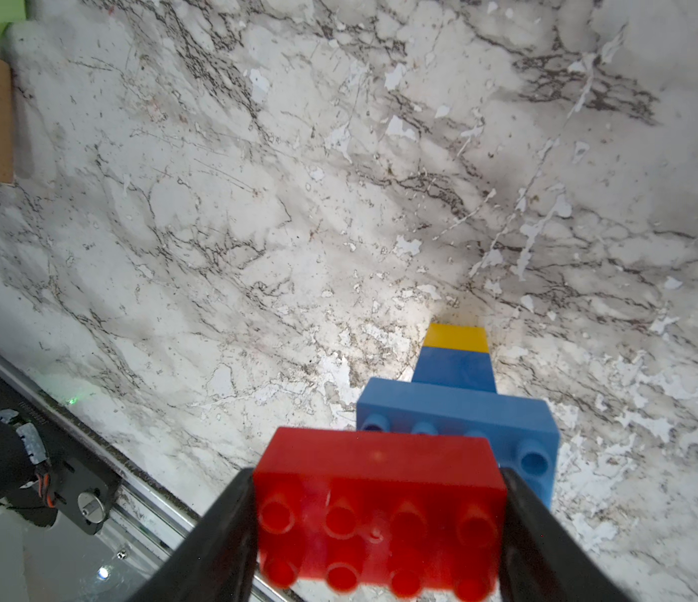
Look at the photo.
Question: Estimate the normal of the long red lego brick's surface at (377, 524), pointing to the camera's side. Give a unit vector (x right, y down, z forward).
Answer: (-0.11, 0.09, -0.99)

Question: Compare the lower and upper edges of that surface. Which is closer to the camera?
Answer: The upper edge

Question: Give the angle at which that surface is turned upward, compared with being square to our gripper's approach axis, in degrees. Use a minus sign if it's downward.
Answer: 22

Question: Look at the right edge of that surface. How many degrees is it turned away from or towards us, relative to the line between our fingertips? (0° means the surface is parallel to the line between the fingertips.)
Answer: Towards us by 3°

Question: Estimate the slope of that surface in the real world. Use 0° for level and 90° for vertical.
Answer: 14°

